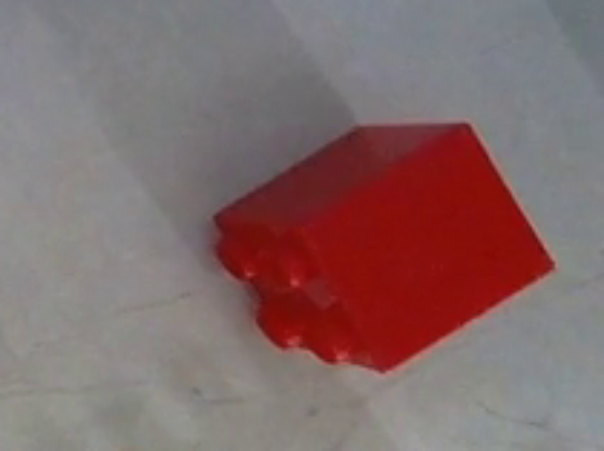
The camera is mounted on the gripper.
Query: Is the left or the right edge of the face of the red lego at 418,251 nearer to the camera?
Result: Left.
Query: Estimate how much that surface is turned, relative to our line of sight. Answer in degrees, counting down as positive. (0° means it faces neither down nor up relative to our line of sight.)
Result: 4
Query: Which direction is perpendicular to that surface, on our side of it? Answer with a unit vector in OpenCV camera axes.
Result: [0.49, 0.04, -0.87]
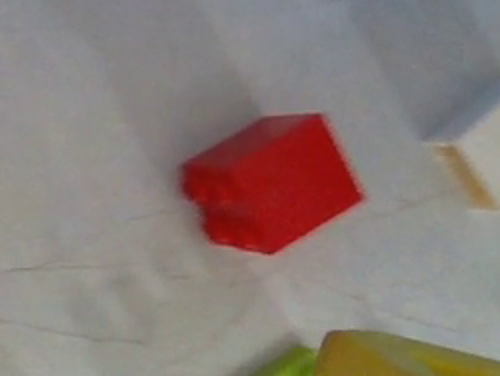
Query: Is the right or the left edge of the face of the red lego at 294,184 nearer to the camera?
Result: Left.
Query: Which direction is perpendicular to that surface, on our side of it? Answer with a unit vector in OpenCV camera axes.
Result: [0.50, 0.02, -0.87]
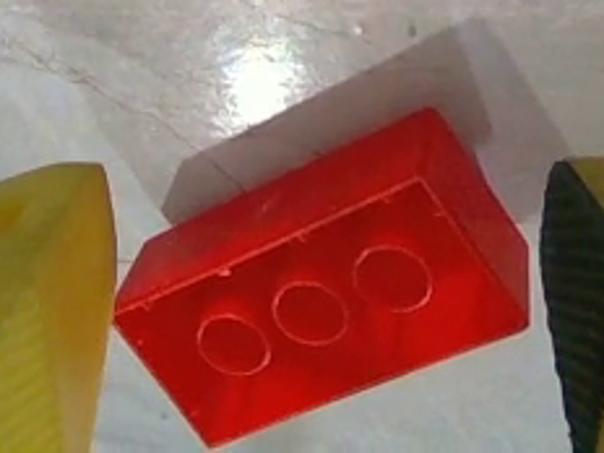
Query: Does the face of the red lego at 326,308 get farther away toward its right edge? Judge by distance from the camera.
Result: No.
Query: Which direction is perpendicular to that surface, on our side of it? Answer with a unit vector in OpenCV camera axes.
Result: [-0.20, 0.61, -0.77]
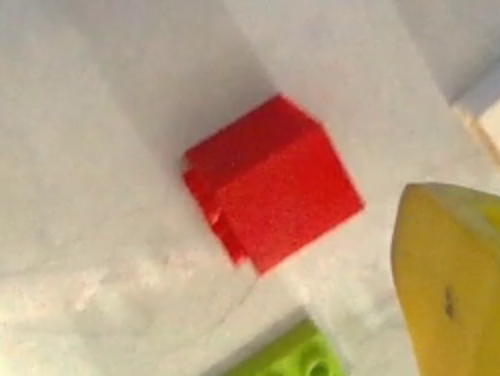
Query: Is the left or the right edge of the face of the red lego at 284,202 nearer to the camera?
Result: Left.
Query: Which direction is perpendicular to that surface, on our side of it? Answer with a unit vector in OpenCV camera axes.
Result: [0.32, 0.38, -0.87]
